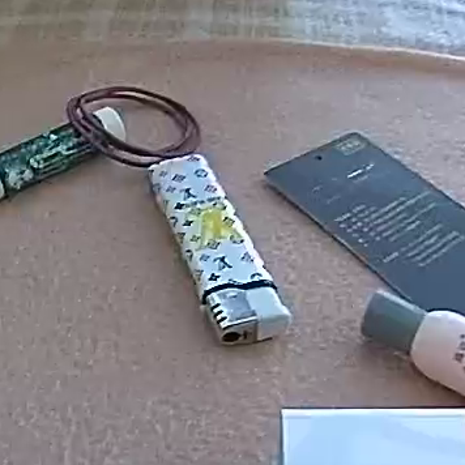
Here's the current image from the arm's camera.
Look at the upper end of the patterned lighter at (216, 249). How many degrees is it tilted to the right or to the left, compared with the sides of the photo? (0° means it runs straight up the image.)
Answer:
25 deg left
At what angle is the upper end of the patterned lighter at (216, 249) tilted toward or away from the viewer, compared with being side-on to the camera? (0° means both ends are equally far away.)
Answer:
43 deg away
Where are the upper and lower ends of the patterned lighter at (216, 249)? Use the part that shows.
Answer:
(173, 156) and (258, 343)
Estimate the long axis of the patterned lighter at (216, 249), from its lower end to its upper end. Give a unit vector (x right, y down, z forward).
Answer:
[-0.31, -0.66, 0.68]
